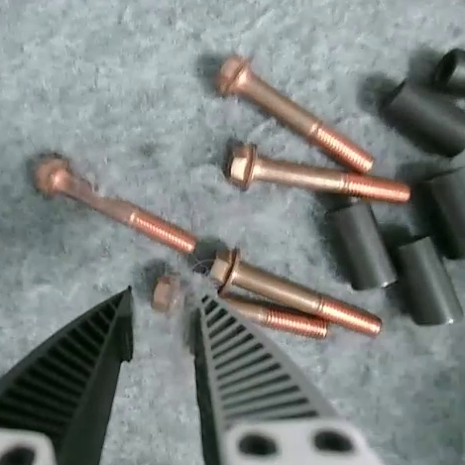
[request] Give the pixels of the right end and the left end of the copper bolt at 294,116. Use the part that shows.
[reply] 371,167 and 221,66
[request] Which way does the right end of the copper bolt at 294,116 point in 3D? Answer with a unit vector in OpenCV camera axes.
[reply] (0.81, 0.57, 0.13)
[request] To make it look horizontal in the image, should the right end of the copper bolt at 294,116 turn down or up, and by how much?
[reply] Turn it 34° up
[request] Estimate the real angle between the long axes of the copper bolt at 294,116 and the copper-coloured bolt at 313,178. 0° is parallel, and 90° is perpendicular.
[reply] 24°
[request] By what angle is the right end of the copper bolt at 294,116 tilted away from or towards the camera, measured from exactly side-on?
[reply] 5° away from the camera
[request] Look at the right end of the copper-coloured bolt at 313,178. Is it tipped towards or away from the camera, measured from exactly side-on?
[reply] Away from the camera
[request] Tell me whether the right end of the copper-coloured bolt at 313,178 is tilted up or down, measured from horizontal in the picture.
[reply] Down
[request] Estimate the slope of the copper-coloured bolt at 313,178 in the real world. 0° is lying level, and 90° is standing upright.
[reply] 3°
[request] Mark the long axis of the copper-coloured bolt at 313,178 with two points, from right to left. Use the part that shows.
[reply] 409,195 and 227,162
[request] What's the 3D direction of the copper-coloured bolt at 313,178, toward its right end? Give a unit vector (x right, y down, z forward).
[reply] (0.97, 0.19, 0.16)
